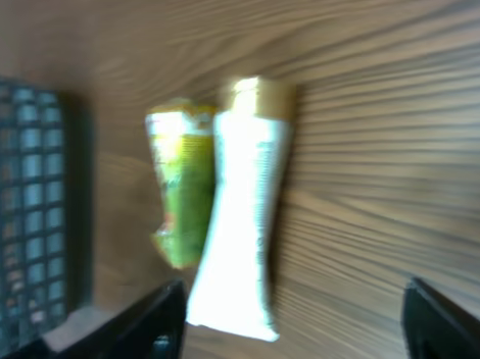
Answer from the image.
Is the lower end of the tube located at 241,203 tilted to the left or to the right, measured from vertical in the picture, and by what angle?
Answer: left by 9 degrees
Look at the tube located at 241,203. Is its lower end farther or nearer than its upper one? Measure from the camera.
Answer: farther
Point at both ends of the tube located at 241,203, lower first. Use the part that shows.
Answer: 219,338 and 261,78
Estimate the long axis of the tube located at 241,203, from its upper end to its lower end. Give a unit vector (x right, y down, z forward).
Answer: x=-0.14, y=0.94, z=0.30
